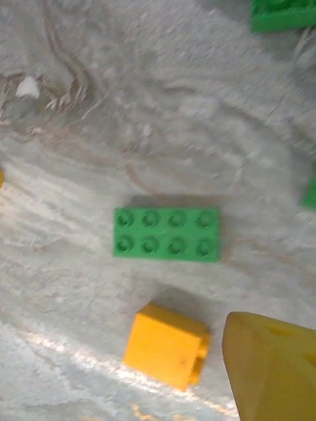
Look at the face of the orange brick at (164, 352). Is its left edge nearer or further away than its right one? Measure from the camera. Further away.
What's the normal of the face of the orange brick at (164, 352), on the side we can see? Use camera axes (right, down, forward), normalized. [-0.21, -0.07, -0.98]
